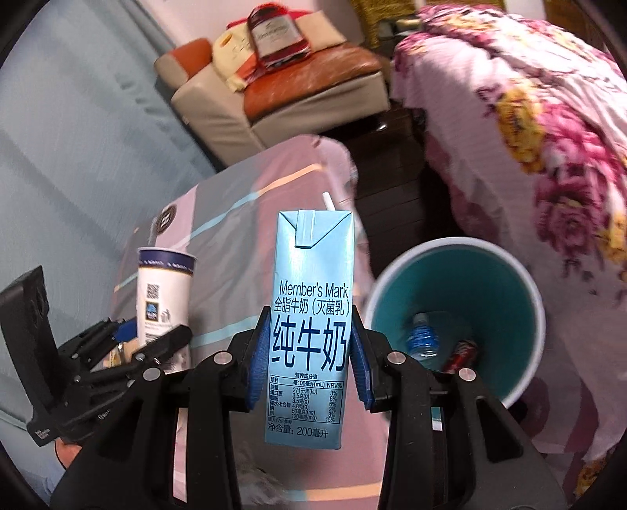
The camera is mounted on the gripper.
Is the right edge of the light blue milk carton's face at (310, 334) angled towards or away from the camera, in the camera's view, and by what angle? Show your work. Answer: Normal (right, down, forward): x=-0.13, y=-0.24, z=-0.96
Result: 8 deg towards
